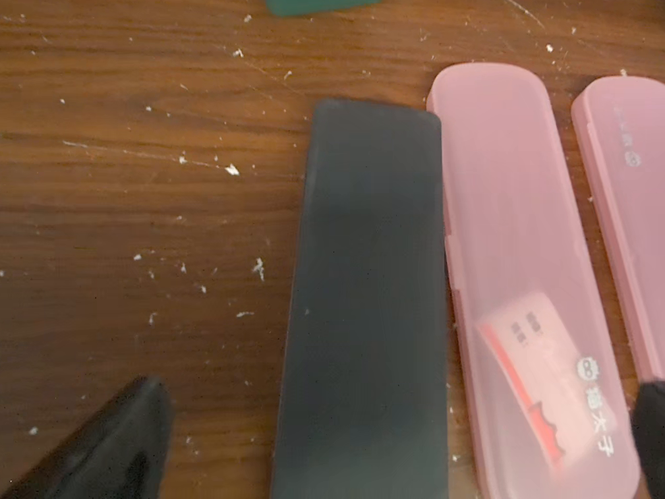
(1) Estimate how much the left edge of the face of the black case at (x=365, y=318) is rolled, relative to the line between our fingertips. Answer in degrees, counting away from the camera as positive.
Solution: -14
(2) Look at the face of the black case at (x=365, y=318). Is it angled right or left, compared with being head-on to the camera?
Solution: right
